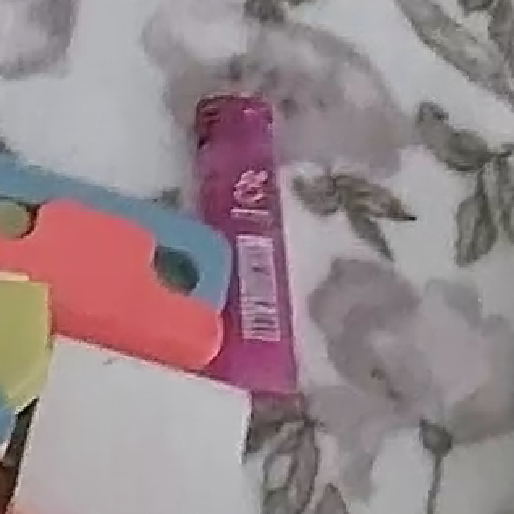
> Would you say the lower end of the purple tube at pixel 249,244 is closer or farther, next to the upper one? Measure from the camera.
closer
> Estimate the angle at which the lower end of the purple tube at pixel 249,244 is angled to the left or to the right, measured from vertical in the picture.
8 degrees to the right
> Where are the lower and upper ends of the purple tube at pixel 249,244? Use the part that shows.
269,395 and 225,94
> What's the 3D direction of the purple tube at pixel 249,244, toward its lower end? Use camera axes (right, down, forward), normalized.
[0.12, 0.88, -0.46]
